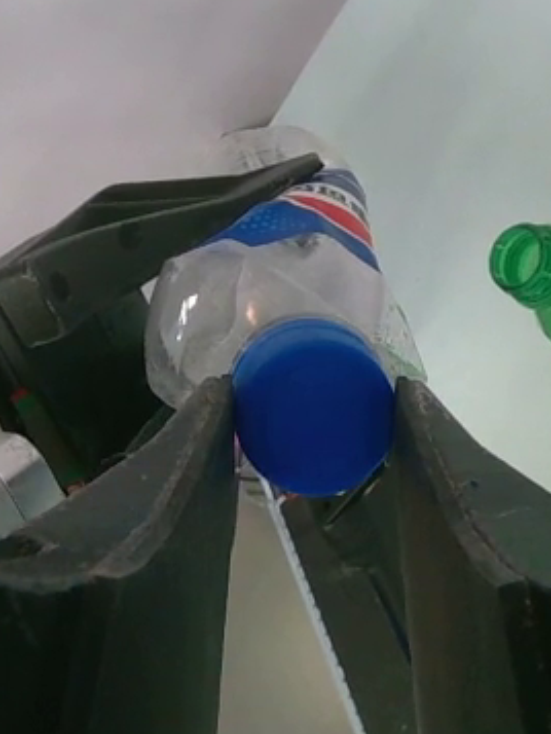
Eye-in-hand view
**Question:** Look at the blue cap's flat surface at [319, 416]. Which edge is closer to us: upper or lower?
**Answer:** The upper edge

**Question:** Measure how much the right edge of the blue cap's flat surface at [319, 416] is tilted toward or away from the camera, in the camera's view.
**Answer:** Away from the camera by 5°

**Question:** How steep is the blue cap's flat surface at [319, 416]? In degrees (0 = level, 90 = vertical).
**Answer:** 60°

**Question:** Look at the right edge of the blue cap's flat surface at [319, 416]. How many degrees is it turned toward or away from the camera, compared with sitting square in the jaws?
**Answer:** Away from the camera by 5°

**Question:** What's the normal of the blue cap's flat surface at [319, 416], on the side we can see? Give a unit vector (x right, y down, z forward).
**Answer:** x=0.03, y=0.27, z=-0.96

